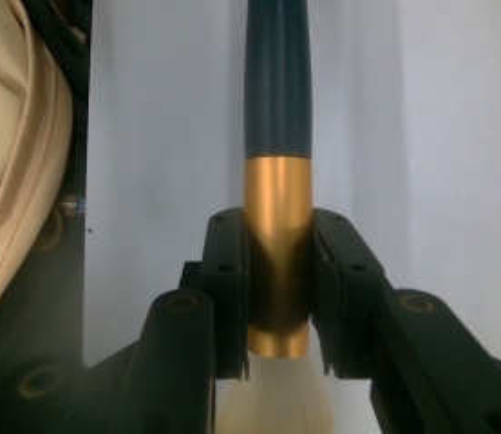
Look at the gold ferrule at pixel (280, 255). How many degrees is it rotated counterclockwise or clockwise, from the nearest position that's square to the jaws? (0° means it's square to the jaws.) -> 1° counterclockwise
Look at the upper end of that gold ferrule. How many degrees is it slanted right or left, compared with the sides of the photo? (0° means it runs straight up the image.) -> 1° left
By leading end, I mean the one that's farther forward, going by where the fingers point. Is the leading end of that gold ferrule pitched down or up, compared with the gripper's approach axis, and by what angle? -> 71° up
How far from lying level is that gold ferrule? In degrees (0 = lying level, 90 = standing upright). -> 0°
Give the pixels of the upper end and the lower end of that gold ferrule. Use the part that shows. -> (278, 157) and (281, 357)
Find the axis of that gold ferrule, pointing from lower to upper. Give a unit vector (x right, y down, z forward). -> x=-0.02, y=-1.00, z=0.01
